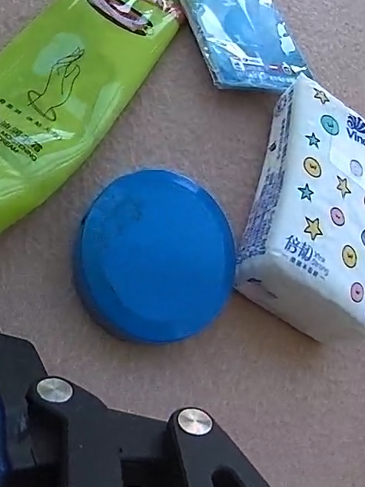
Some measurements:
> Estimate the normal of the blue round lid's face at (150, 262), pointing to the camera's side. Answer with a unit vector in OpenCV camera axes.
(0.42, -0.27, -0.87)
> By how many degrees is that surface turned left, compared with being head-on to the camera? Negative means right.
-22
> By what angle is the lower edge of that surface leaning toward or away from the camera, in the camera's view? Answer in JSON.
{"direction": "toward", "degrees": 14}
